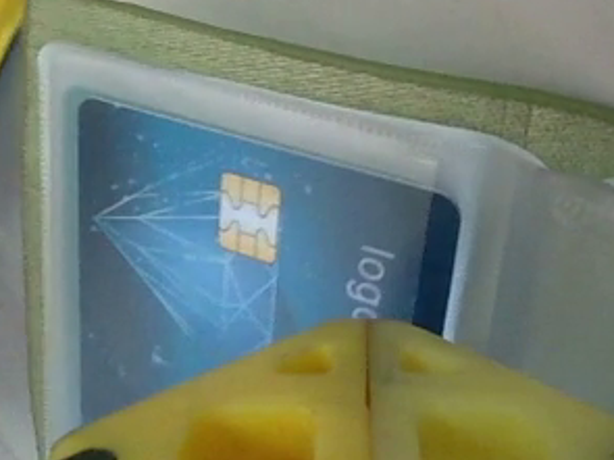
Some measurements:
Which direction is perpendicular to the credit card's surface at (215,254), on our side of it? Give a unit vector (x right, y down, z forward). [-0.52, 0.38, -0.77]
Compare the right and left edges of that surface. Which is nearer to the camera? Right
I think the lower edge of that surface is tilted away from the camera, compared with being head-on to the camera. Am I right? Yes
